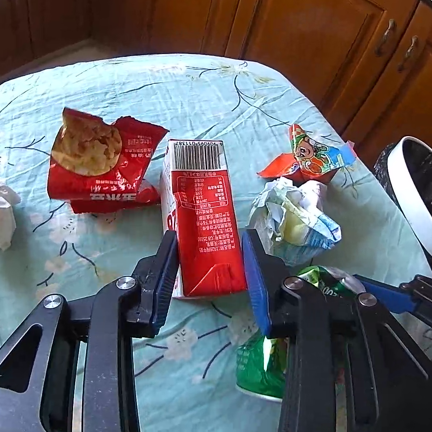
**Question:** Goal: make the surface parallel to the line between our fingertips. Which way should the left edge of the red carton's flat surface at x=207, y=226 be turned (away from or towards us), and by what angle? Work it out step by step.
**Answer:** Normal (right, down, forward): [0.12, -0.34, -0.93]
Line between the fingertips: [1.00, 0.00, 0.04]
Result: Turn it 4 degrees away from us

